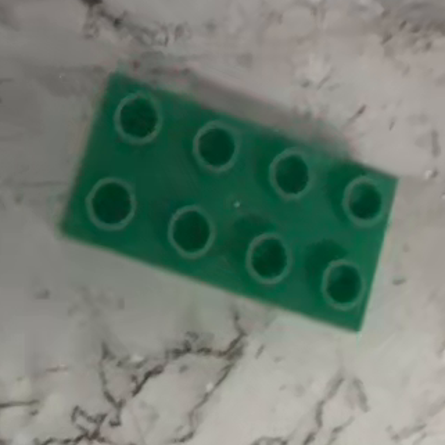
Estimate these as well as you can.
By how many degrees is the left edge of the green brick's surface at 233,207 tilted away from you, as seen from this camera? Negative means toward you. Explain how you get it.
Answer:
Normal (right, down, forward): (0.20, -0.03, -0.98)
Result: -12
